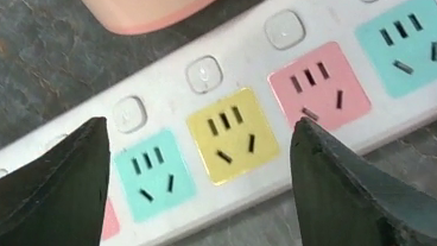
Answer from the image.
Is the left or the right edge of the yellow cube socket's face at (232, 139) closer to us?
the right edge
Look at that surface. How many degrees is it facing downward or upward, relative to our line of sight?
upward by 4°
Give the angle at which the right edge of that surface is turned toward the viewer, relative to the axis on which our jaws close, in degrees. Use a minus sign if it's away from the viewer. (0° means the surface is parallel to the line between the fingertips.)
20
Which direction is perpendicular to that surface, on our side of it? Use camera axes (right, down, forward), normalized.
(-0.32, -0.09, -0.94)
